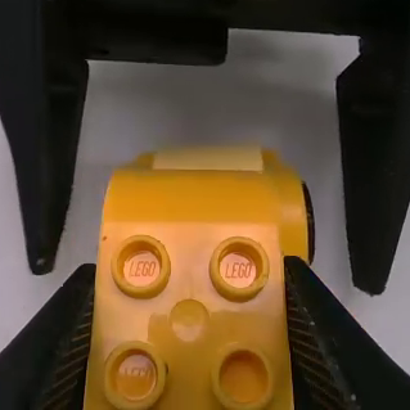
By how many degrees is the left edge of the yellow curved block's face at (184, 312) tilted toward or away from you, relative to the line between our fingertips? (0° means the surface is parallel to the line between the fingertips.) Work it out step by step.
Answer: Normal (right, down, forward): [0.05, -0.30, -0.95]
Line between the fingertips: [1.00, -0.01, 0.03]
Result: toward by 1°
